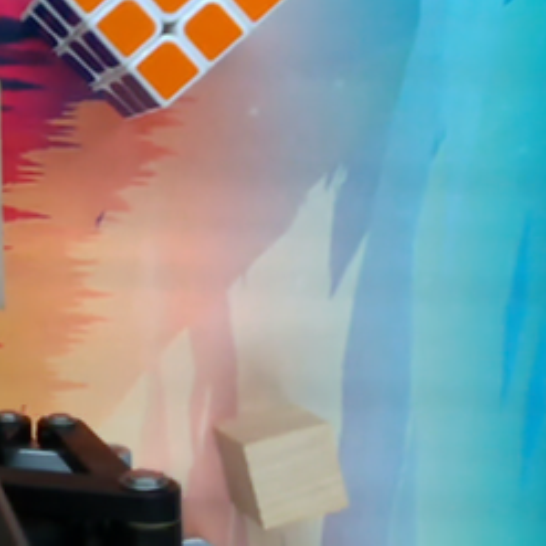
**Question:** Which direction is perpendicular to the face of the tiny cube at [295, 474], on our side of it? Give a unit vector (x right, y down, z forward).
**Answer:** x=0.39, y=0.07, z=-0.92

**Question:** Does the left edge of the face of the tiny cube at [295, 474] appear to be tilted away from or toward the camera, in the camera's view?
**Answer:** toward the camera

